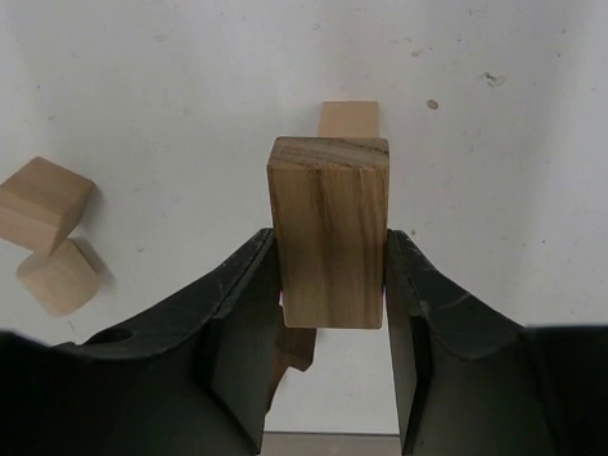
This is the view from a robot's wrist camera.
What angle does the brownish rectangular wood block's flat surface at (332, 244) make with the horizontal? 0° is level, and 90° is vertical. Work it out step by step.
Normal (right, down, forward): (-0.09, 0.63, -0.77)
Up: (-0.11, 0.58, -0.81)
Result: 4 degrees

